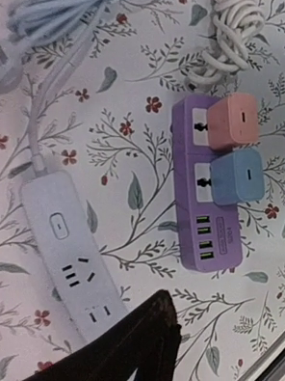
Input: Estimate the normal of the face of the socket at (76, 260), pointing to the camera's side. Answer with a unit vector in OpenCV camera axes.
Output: x=0.28, y=-0.07, z=-0.96
